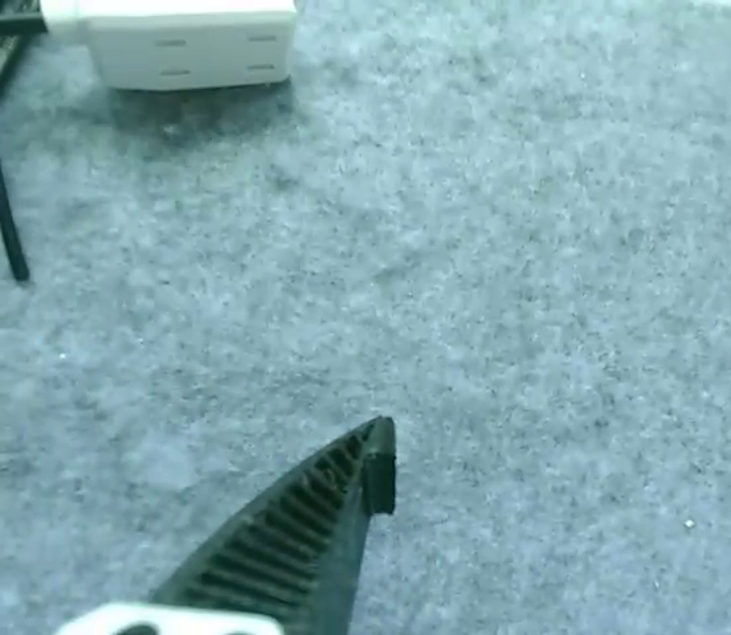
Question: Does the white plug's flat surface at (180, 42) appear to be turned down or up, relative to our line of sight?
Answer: down

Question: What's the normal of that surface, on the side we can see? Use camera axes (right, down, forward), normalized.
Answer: (0.17, 0.85, -0.49)

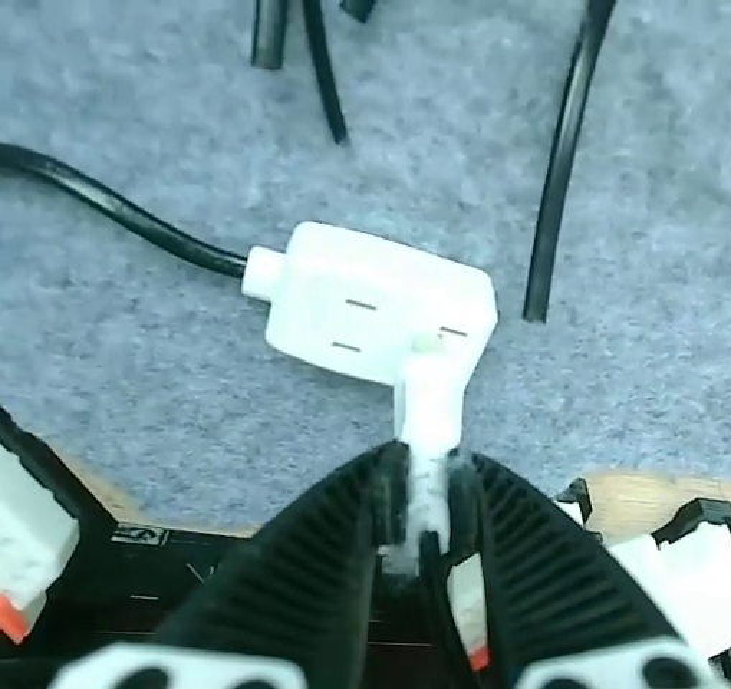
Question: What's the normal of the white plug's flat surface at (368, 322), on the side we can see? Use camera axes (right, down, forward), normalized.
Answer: (-0.10, 0.56, -0.82)

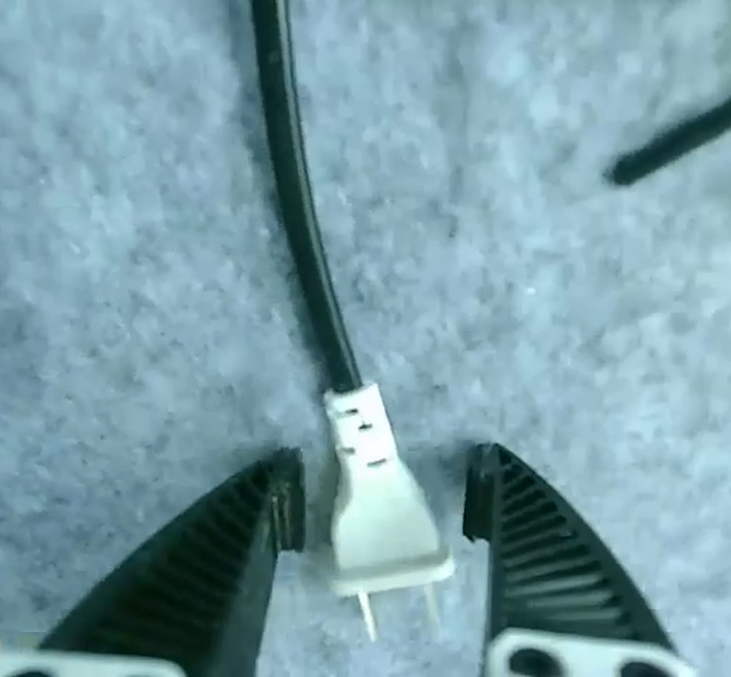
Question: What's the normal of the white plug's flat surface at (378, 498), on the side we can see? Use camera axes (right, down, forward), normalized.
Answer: (0.09, 0.36, -0.93)

